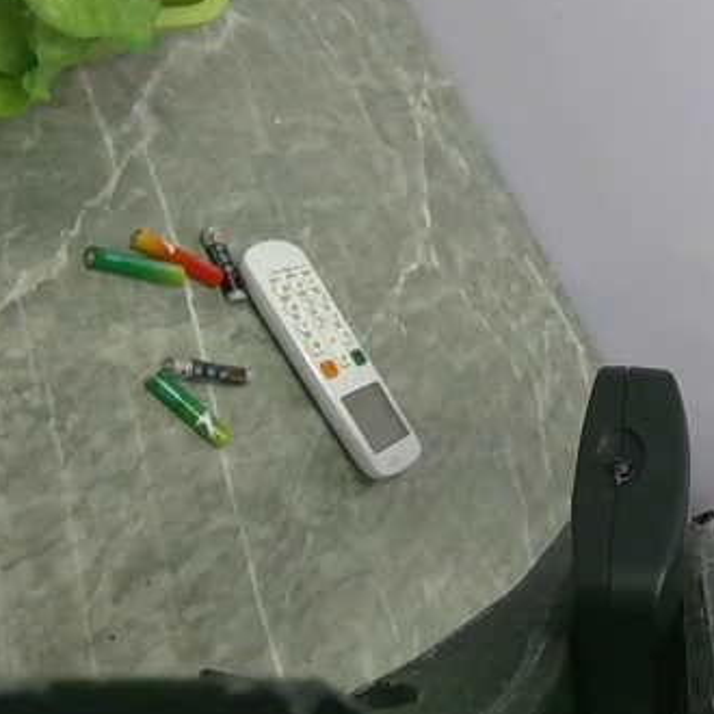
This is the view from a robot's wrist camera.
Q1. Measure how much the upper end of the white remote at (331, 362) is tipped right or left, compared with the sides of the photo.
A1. 31 deg left

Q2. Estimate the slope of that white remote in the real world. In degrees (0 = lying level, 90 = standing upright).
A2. 1 deg

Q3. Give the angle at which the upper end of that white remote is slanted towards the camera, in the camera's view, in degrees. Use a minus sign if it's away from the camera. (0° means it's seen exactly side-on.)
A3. -5

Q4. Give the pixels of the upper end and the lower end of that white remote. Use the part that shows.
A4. (260, 242) and (397, 473)

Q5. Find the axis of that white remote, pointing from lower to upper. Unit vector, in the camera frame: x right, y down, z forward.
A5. x=-0.48, y=-0.87, z=0.08

